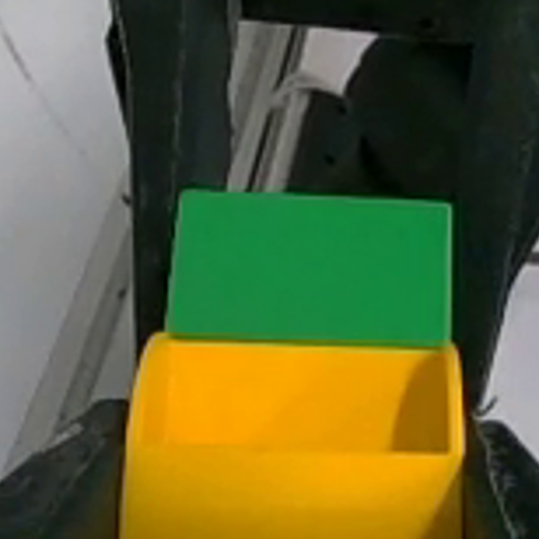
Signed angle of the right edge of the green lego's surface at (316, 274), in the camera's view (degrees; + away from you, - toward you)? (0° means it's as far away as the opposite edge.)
2
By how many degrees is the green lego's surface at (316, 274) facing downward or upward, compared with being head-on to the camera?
Upward by 32 degrees
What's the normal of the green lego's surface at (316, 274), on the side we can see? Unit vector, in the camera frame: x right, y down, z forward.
[0.01, -0.53, -0.85]
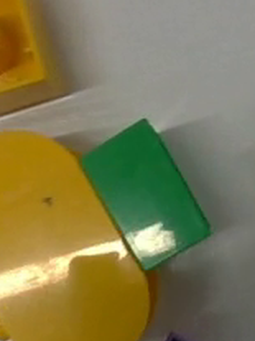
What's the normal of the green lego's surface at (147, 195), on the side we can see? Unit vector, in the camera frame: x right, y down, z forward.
[-0.16, -0.05, -0.99]
